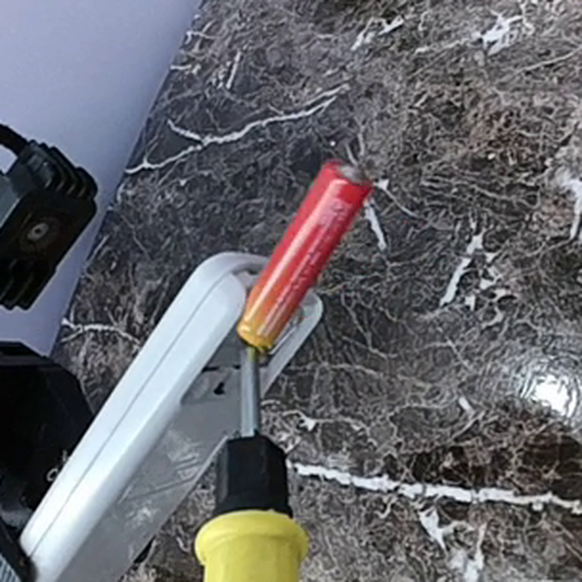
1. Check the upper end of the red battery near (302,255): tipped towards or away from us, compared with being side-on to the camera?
towards us
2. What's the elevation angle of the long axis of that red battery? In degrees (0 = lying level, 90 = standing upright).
12 degrees
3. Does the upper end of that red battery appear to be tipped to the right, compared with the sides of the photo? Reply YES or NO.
YES
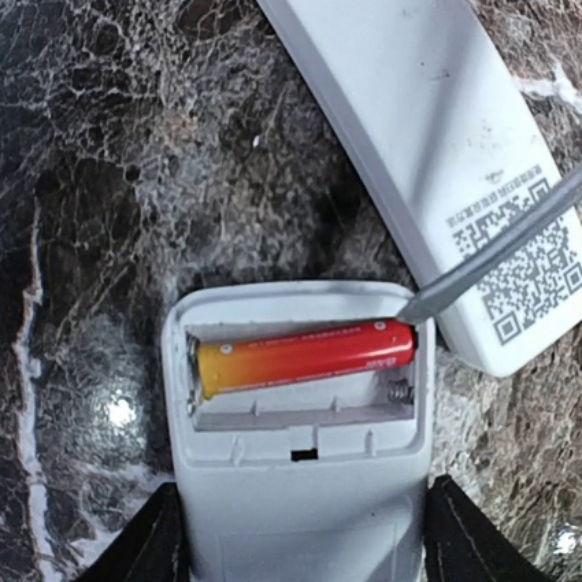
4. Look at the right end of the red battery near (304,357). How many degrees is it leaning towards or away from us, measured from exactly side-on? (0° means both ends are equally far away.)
3 degrees away from us
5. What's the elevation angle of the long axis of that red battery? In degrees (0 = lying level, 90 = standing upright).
2 degrees
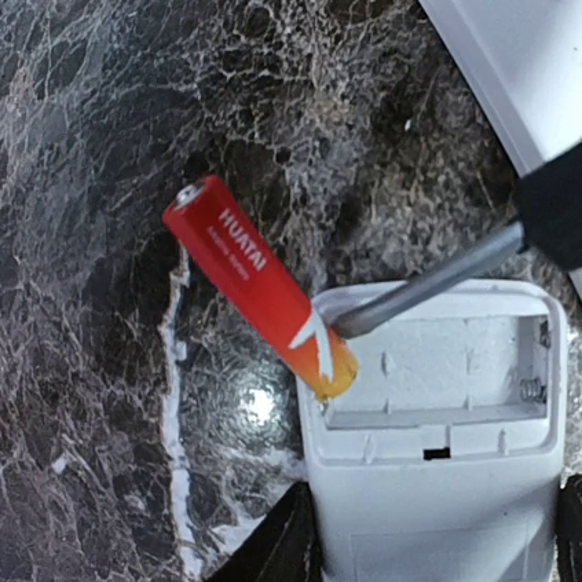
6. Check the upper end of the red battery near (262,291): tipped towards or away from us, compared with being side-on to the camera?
towards us
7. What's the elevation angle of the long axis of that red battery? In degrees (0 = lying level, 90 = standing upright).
28 degrees
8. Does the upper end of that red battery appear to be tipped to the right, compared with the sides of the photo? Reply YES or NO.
NO
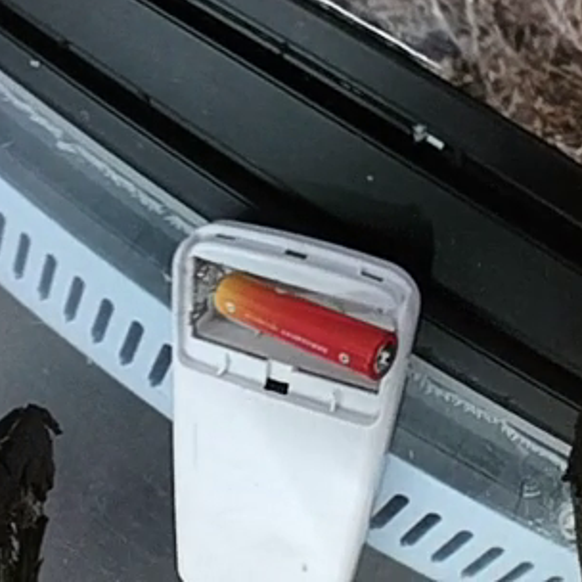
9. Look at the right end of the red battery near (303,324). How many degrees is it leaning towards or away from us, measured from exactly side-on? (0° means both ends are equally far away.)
25 degrees towards us
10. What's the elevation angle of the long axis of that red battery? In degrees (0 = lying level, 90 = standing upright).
13 degrees
